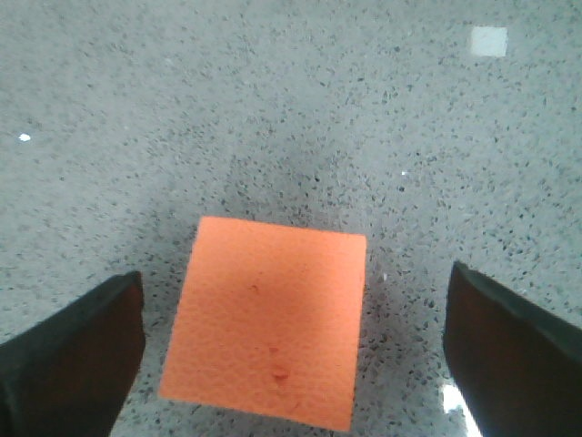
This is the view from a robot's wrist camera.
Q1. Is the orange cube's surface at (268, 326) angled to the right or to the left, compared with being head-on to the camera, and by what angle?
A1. to the left by 10 degrees

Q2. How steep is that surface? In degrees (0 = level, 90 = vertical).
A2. 1 degree

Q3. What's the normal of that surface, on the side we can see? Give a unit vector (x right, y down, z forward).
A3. x=-0.12, y=-0.33, z=-0.94

